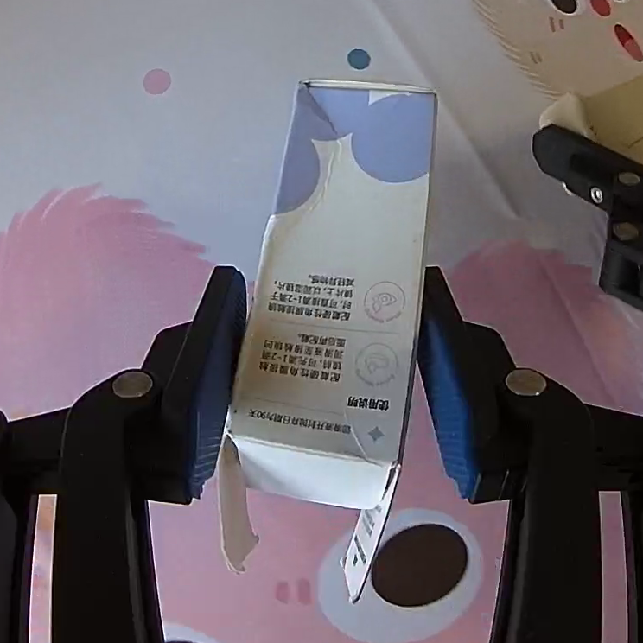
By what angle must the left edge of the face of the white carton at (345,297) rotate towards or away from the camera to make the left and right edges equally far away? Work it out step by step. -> Normal (right, down, forward): [-0.08, -0.19, -0.98]
Result: Turn it towards the camera by 2°.
